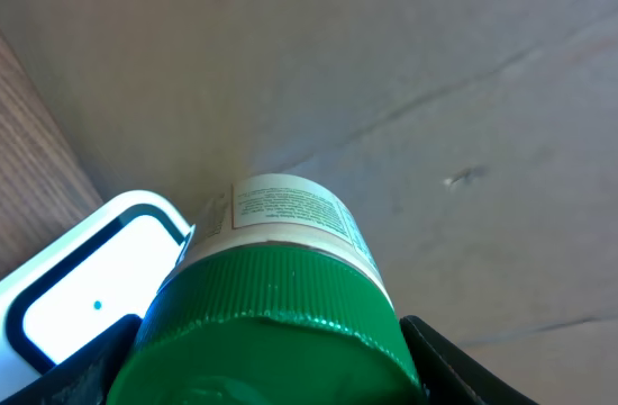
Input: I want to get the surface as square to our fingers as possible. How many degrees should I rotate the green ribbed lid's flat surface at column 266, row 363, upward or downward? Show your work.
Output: Normal (right, down, forward): x=0.09, y=0.31, z=-0.95
Fingers: x=-0.08, y=-0.42, z=0.90
Result: turn it down by 7°
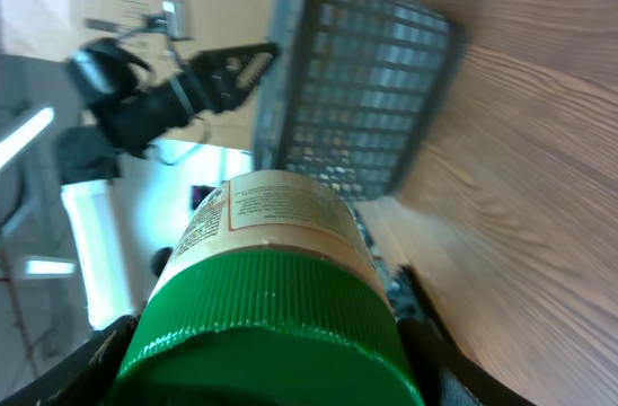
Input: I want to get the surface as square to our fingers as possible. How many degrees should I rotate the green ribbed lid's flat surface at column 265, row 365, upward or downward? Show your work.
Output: Normal (right, down, forward): x=0.10, y=0.46, z=-0.88
Fingers: x=-0.08, y=-0.42, z=0.90
Result: turn it up by 3°
